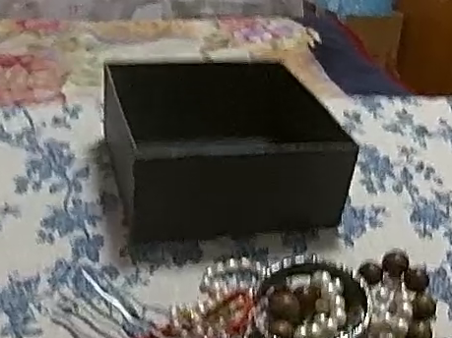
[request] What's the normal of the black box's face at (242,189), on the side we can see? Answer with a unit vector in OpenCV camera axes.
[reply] (0.27, 0.53, -0.81)
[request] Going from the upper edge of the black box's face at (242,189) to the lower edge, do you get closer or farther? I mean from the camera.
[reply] farther
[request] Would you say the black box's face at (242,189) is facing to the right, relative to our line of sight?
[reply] yes
